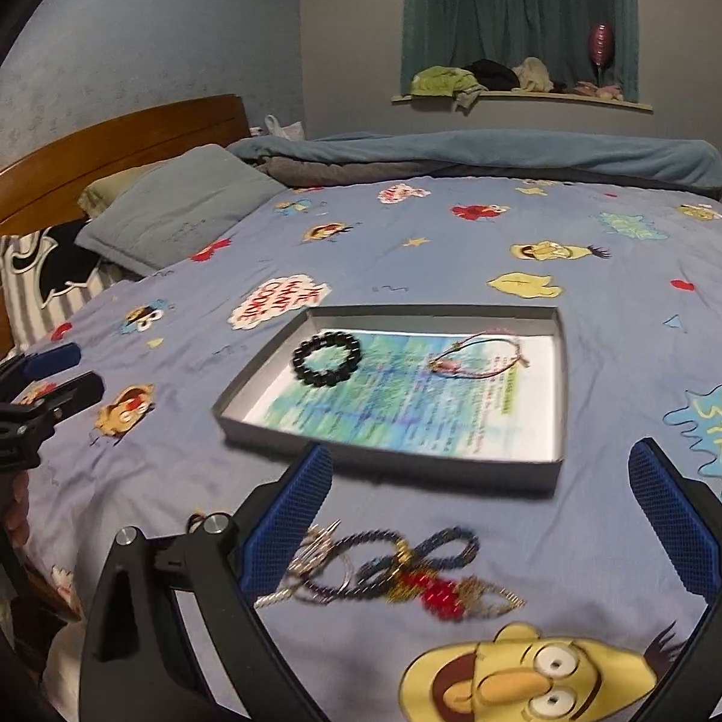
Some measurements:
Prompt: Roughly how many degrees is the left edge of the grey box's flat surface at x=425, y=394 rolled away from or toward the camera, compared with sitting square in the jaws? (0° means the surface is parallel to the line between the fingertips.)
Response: 4° away.

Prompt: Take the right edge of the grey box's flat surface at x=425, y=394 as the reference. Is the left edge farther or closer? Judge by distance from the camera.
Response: Farther.

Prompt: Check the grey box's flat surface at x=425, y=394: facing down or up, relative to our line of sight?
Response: Up.

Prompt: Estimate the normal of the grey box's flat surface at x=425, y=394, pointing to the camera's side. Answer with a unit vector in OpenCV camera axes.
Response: [-0.25, -0.79, -0.57]

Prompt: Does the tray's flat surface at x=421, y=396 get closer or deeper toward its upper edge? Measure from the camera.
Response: Deeper.

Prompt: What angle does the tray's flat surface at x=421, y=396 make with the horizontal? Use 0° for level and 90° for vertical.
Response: 1°.

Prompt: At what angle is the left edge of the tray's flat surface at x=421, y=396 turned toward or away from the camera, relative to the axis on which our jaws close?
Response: 4° away.

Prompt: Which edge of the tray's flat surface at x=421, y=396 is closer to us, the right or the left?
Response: Right.

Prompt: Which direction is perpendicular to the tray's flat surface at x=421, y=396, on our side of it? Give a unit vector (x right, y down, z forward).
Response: [-0.25, -0.79, -0.56]

